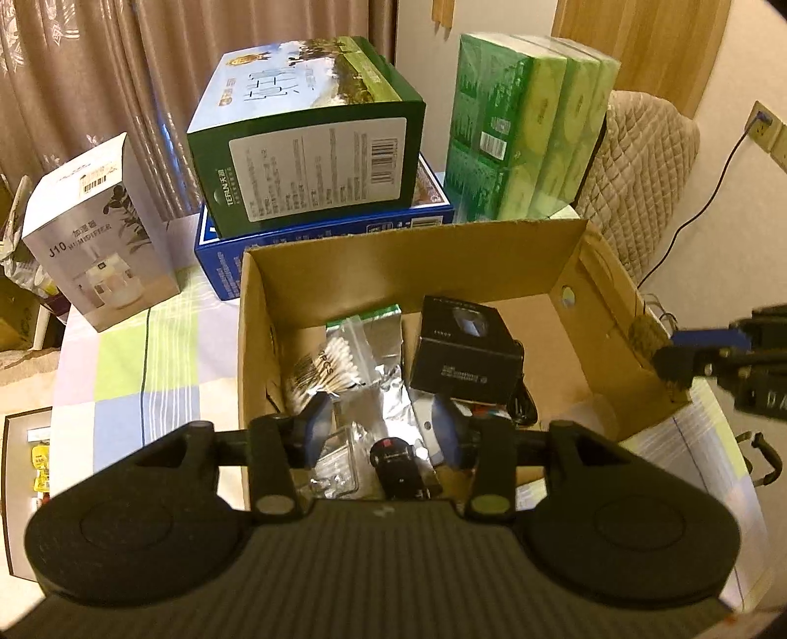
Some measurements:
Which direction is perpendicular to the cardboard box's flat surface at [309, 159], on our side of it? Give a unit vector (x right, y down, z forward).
(0.26, 0.82, -0.52)

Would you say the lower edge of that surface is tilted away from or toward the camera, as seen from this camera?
away from the camera

